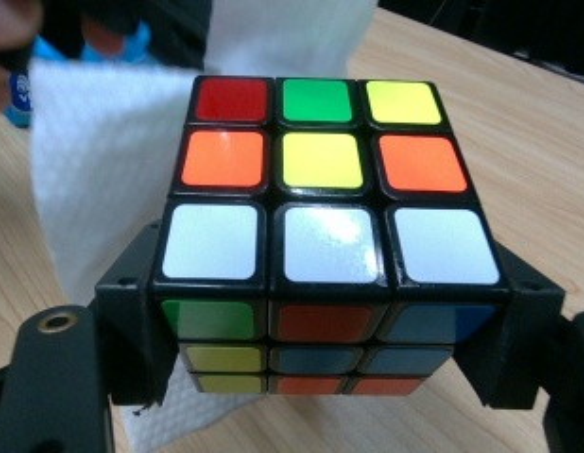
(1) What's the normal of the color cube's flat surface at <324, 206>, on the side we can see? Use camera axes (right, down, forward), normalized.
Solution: (0.05, -0.52, -0.85)
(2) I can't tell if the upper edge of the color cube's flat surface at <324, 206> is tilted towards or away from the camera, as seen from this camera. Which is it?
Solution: Away.
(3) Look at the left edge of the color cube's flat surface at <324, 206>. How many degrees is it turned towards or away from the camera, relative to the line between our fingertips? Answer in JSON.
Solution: {"direction": "away", "degrees": 1}
